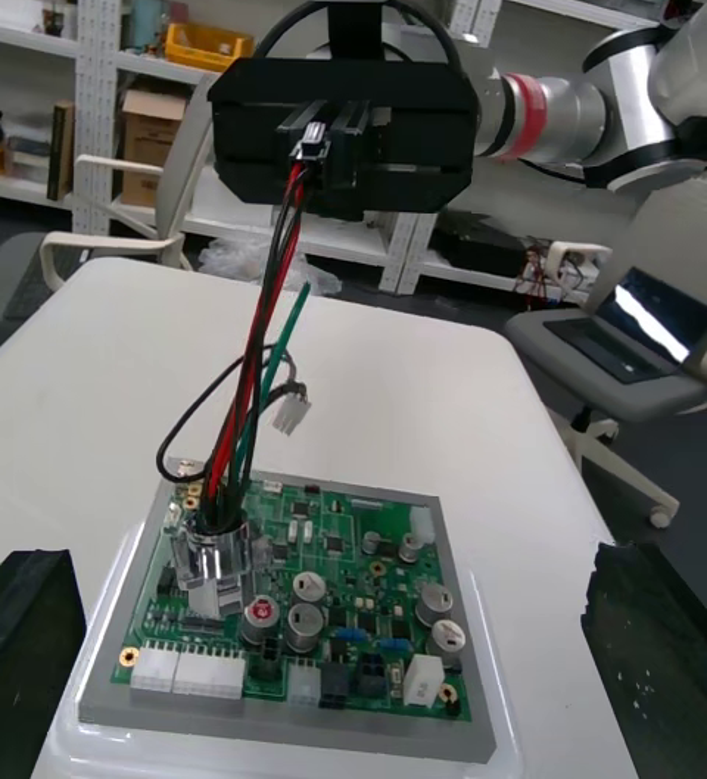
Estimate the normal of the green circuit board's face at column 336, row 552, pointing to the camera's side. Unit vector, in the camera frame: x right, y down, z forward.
[0.21, -0.82, -0.53]
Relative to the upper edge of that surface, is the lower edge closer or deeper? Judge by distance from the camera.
Closer.
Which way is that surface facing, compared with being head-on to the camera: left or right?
Right.
